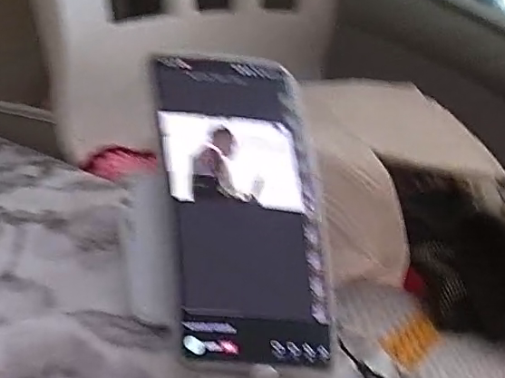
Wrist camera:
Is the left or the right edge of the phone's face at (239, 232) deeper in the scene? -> Right
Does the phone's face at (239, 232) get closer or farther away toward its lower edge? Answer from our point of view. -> Closer
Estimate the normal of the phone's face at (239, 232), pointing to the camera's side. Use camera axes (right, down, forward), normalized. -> [0.26, -0.39, -0.88]
